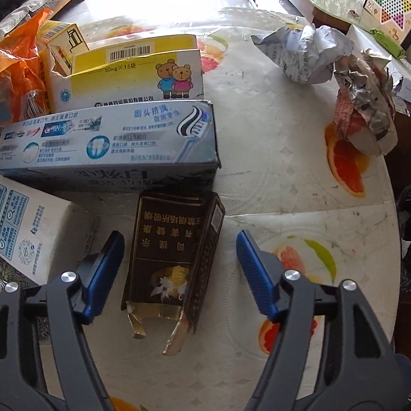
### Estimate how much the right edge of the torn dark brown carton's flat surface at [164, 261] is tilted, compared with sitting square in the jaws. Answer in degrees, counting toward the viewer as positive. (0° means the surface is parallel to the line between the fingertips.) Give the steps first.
Normal (right, down, forward): x=0.17, y=-0.20, z=-0.97
Line between the fingertips: x=0.99, y=0.00, z=0.12
Result: -3

